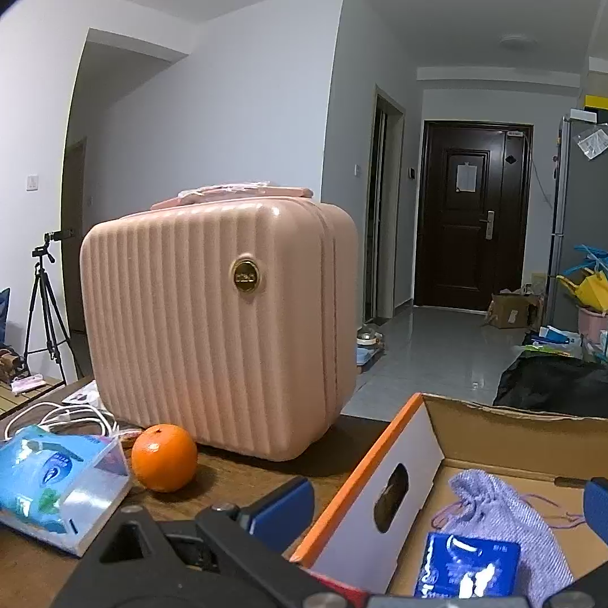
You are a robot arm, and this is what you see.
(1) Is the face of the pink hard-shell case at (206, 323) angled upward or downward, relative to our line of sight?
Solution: downward
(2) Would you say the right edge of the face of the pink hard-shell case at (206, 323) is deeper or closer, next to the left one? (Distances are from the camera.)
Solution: closer
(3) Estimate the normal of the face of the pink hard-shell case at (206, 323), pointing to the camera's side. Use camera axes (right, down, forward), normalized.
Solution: x=-0.45, y=0.18, z=-0.88
